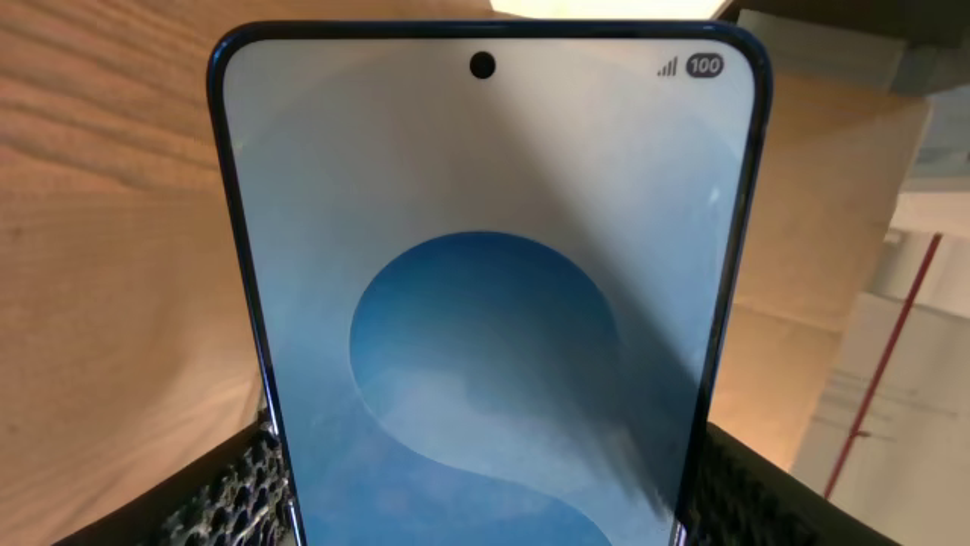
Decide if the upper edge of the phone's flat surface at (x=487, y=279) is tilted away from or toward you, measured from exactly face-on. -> Toward.
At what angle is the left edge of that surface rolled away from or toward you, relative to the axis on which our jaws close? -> 2° away.
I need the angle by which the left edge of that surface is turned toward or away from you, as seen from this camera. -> 2° away.
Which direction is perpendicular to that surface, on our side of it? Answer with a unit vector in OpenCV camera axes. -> (-0.04, 0.35, -0.94)
